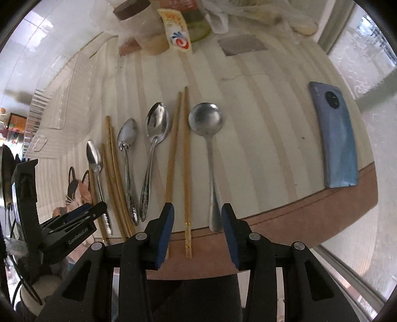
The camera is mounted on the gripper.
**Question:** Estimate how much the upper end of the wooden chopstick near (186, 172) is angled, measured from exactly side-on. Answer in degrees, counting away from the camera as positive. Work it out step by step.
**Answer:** Ends: upper (186, 86); lower (189, 258)
Axis, lower to upper (right, down, forward): (-0.02, -0.99, 0.13)
Result: 4

